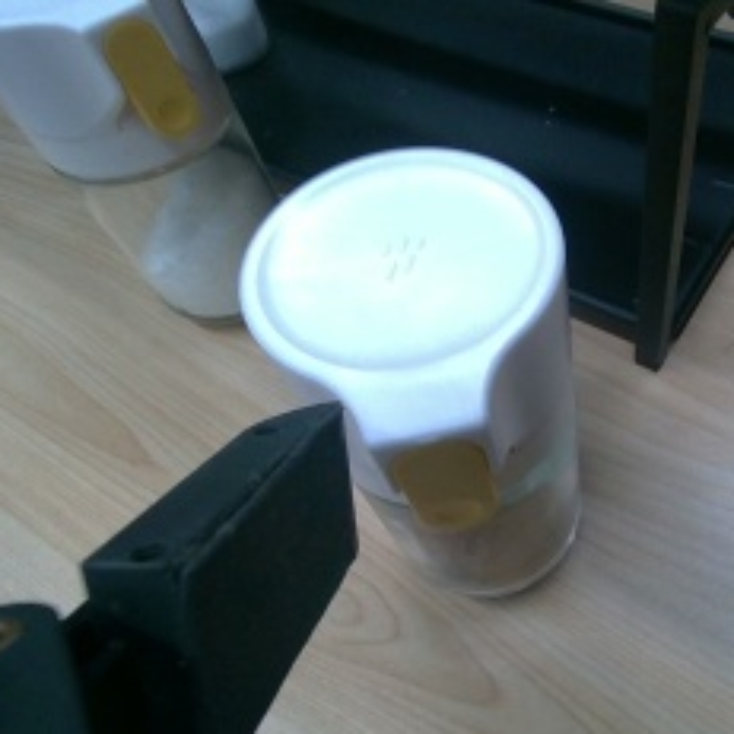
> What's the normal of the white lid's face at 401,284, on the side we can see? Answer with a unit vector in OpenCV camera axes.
[-0.26, -0.57, -0.78]
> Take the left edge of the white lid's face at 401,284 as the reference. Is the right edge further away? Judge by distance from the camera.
nope
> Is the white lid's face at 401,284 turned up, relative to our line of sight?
yep
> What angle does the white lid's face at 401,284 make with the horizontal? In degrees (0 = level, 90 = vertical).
1 deg
